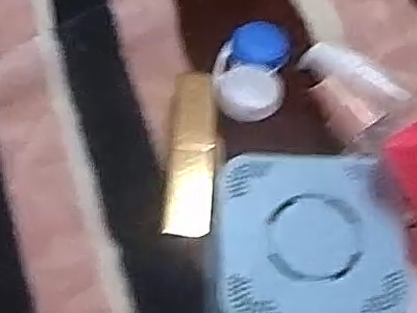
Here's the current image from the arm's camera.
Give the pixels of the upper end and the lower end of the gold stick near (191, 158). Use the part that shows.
(197, 72) and (185, 243)

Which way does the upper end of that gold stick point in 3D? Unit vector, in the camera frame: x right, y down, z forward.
x=0.04, y=-0.90, z=0.43

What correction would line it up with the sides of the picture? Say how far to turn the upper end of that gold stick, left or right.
turn it 4 degrees left

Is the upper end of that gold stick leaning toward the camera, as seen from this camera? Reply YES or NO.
NO

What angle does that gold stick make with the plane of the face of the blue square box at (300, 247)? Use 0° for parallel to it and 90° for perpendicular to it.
0 degrees

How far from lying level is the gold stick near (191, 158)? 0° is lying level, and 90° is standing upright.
4 degrees

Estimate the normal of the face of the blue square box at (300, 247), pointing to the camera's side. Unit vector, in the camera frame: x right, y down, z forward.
x=0.20, y=-0.42, z=-0.89

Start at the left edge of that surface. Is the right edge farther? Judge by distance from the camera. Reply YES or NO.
YES

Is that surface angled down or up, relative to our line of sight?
up

